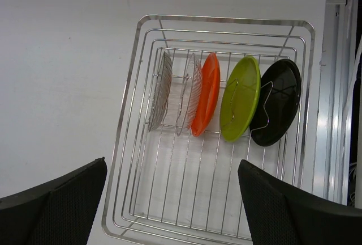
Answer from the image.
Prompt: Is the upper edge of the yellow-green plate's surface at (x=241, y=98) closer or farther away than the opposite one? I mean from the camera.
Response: farther away

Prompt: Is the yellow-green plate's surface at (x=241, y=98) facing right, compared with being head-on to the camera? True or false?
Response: false

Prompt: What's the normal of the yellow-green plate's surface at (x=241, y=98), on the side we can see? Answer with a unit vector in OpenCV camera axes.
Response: x=-0.93, y=-0.22, z=-0.28

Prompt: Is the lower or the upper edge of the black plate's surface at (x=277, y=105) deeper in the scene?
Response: upper

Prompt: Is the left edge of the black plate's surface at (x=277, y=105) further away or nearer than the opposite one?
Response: further away

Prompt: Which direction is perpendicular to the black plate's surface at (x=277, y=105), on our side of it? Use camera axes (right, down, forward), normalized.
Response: x=-0.95, y=-0.19, z=-0.25

